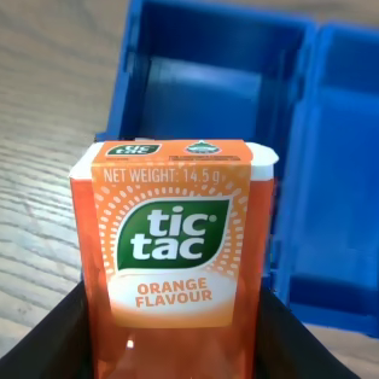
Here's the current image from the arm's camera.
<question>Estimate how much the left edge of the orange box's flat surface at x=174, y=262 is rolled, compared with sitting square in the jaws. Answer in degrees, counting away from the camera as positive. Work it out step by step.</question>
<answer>Normal (right, down, forward): (0.06, 0.33, -0.94)
Line between the fingertips: (1.00, 0.02, 0.00)
Result: -4</answer>
